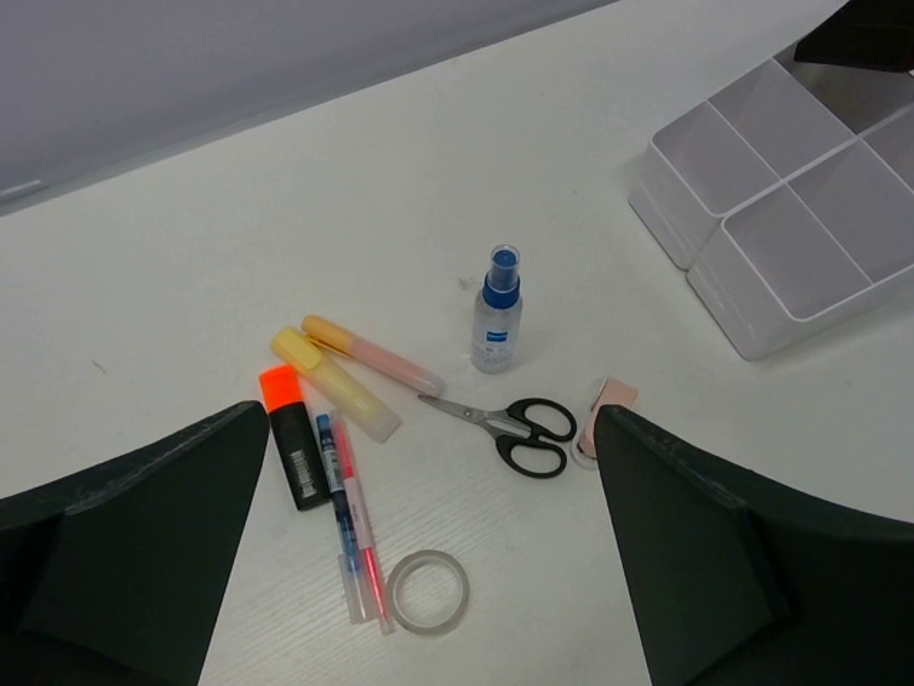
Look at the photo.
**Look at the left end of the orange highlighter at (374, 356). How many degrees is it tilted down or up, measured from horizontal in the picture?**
up by 26°

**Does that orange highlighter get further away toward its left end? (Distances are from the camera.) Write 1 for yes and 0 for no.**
1

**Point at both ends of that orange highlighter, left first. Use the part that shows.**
(303, 321) and (443, 390)

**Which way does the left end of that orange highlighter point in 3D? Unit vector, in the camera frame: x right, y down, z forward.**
(-0.89, -0.43, 0.11)

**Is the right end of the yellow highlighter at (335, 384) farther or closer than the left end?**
closer

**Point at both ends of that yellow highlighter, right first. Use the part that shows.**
(390, 434) and (278, 332)

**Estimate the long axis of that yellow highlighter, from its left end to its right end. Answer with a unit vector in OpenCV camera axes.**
(0.75, 0.64, -0.15)

